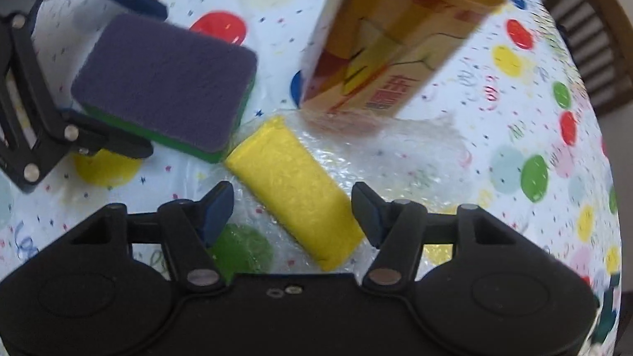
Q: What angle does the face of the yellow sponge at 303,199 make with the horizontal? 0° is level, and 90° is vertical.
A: 2°
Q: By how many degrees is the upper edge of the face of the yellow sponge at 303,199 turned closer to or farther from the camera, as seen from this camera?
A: farther from the camera by 7°
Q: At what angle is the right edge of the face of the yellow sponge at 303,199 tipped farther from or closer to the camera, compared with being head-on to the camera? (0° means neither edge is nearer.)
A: farther from the camera by 10°
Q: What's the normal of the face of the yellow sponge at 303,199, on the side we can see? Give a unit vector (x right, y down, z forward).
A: [0.22, -0.18, -0.96]
